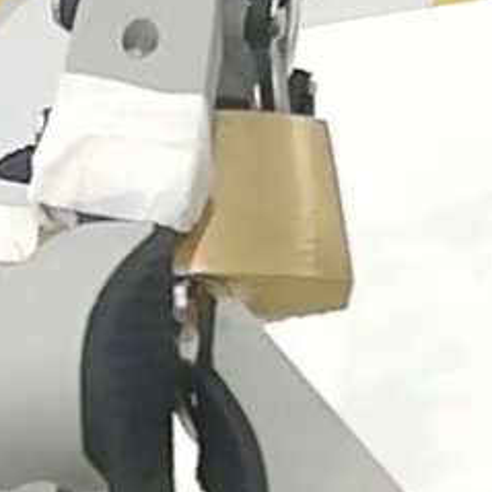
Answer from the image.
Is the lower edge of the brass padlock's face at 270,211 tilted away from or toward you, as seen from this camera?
toward me

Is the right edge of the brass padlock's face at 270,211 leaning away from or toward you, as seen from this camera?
away from me

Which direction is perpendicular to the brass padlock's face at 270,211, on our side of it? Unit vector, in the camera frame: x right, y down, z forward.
[0.30, -0.49, -0.82]

